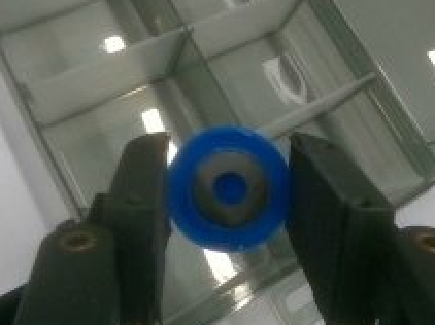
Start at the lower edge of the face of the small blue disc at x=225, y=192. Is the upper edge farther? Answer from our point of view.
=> No.
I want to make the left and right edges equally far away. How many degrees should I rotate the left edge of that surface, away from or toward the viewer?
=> Turn it away from the viewer by 4°.
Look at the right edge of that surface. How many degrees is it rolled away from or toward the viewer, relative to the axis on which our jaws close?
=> Toward the viewer by 1°.
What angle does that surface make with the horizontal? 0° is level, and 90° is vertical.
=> 28°.
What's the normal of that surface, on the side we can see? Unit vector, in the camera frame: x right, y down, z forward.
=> (0.05, 0.21, -0.98)
